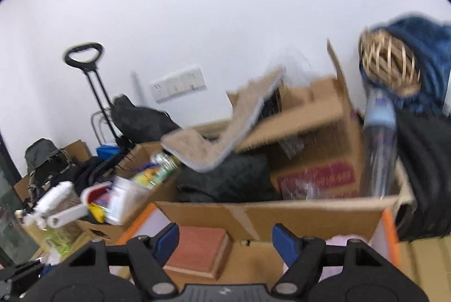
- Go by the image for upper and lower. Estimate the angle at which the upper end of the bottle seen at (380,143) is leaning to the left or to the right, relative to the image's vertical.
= 2 degrees right
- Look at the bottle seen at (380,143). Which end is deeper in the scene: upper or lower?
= upper
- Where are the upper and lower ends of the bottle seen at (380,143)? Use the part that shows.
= (378,88) and (375,198)
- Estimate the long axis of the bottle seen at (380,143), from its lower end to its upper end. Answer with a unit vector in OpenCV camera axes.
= [0.24, -0.95, 0.21]
